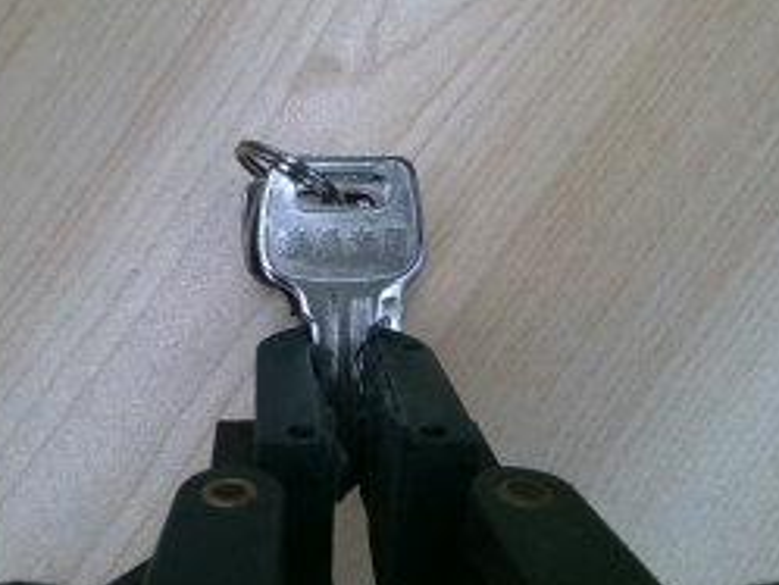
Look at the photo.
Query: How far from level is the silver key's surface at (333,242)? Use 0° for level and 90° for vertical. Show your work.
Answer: Normal (right, down, forward): [0.14, -0.14, -0.98]
Up: [0.13, -0.11, -0.99]
Result: 2 degrees
